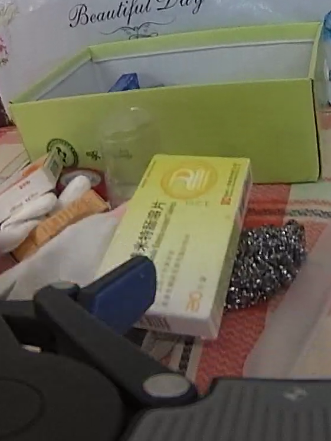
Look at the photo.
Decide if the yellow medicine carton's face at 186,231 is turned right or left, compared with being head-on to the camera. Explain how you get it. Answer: Normal (right, down, forward): [-0.18, -0.71, -0.68]
Result: left
